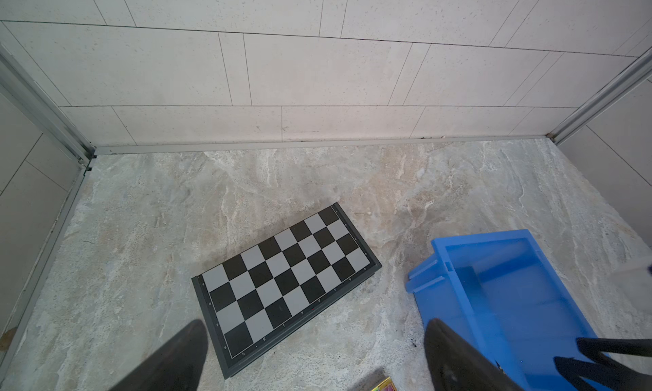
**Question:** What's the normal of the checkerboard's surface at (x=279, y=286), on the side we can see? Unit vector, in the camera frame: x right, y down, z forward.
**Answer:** x=0.14, y=-0.54, z=-0.83

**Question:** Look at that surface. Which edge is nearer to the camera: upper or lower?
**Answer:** lower

